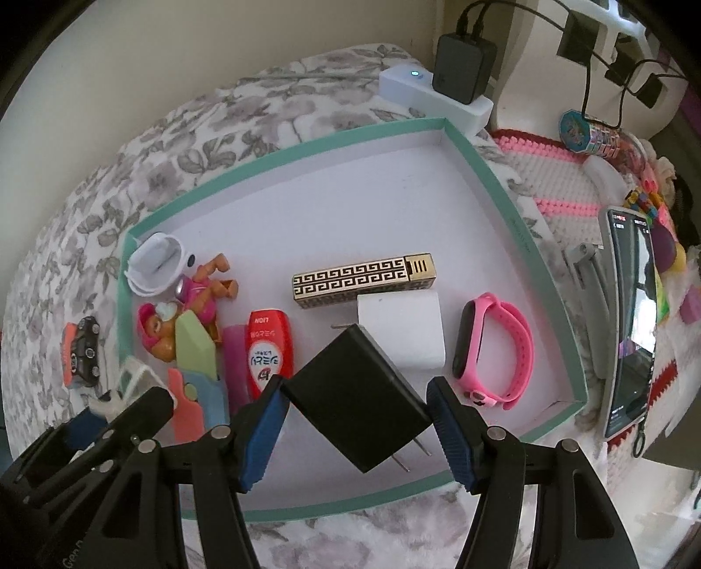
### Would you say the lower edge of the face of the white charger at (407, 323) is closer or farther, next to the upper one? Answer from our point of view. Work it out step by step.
Normal (right, down, forward): x=-0.08, y=-0.33, z=-0.94
Result: closer

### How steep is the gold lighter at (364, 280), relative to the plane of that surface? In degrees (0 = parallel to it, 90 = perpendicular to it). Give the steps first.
Ends: right (435, 266); left (293, 296)
Axis, left to right (right, down, forward): x=0.98, y=-0.21, z=-0.06
Other normal: x=-0.08, y=-0.33, z=-0.94
Result: 2 deg

